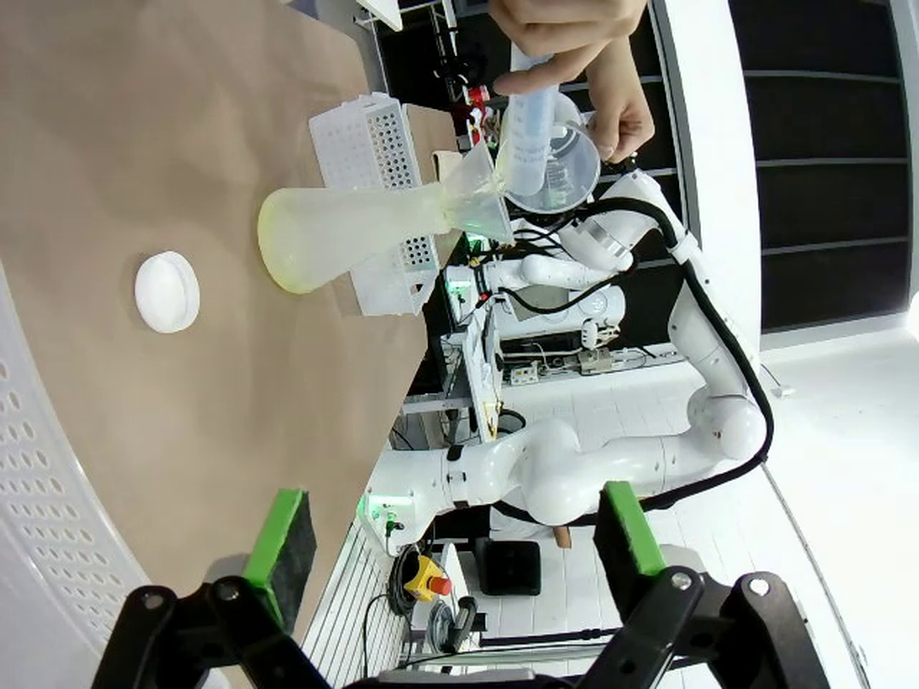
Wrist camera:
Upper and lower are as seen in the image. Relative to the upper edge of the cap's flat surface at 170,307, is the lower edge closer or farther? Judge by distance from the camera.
closer

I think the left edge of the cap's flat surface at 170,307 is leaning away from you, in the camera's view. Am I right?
no

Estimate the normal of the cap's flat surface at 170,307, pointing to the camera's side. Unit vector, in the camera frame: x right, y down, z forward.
x=0.97, y=-0.08, z=-0.23

